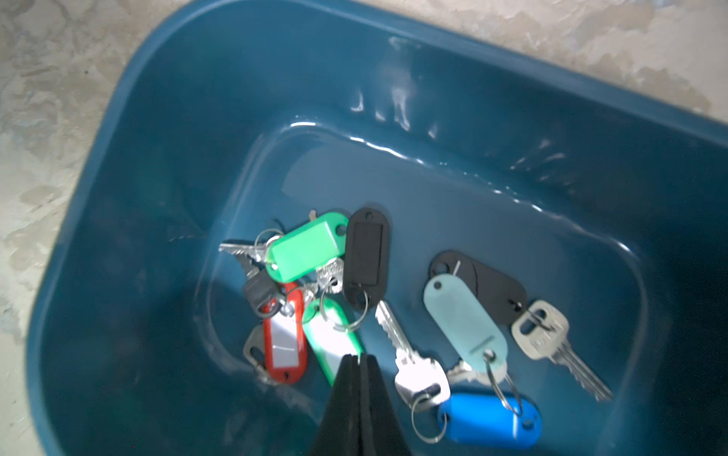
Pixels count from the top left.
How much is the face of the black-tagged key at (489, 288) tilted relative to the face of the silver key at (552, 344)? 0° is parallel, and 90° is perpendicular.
4 deg

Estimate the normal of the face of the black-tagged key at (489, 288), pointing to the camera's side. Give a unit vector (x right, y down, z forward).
(-0.06, -0.06, -1.00)

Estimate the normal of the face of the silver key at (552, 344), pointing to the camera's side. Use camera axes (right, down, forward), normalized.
(-0.05, 0.00, -1.00)

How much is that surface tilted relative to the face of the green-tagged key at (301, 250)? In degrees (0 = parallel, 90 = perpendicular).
5 deg

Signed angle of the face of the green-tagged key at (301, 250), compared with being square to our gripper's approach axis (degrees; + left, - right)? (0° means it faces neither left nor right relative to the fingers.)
-1

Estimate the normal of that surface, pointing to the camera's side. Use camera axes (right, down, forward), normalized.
(0.03, 0.01, -1.00)

